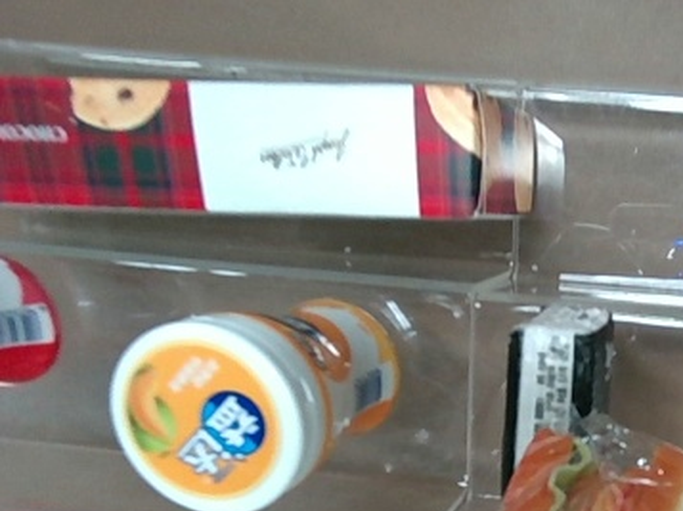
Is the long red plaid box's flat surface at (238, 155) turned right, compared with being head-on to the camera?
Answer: No.
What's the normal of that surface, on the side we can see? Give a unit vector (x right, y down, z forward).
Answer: [-0.42, 0.04, -0.91]
